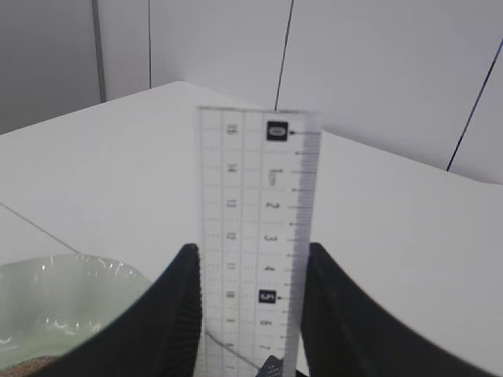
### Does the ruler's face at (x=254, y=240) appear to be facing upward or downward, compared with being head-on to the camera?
down

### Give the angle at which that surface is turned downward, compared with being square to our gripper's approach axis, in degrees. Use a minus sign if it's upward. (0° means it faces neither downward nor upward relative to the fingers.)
2

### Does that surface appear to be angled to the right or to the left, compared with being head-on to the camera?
left

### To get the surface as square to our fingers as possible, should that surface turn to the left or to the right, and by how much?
turn it 10° right

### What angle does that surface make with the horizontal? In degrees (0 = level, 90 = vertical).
87°

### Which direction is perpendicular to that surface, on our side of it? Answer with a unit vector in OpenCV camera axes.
(-0.15, 0.48, -0.87)

